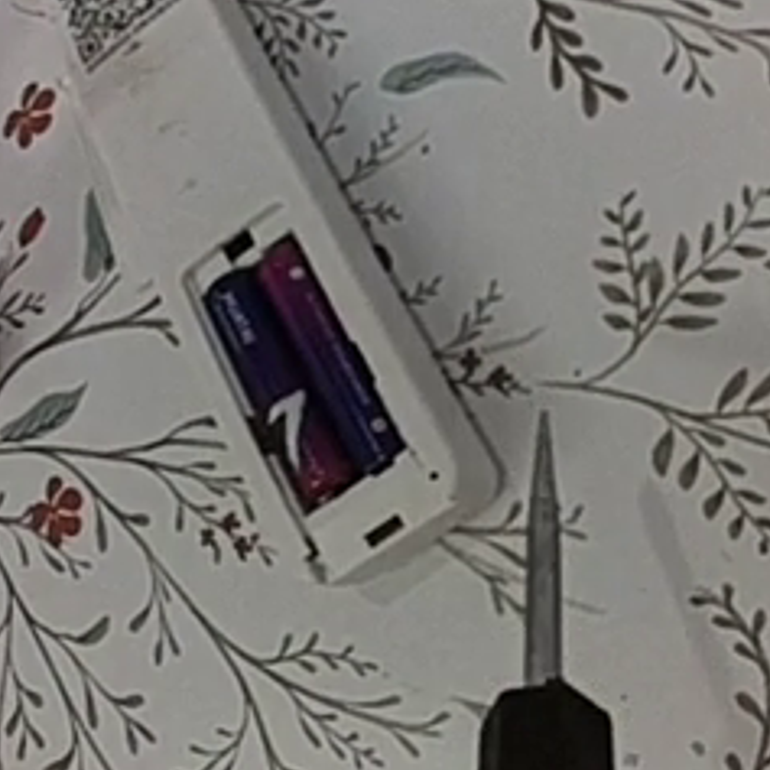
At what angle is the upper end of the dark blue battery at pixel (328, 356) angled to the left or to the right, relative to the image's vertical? left by 28°
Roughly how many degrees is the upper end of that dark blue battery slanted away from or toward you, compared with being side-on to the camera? away by 22°
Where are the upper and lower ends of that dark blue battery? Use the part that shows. (270, 245) and (387, 466)
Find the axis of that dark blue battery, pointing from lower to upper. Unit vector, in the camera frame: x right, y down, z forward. x=-0.46, y=-0.83, z=0.33
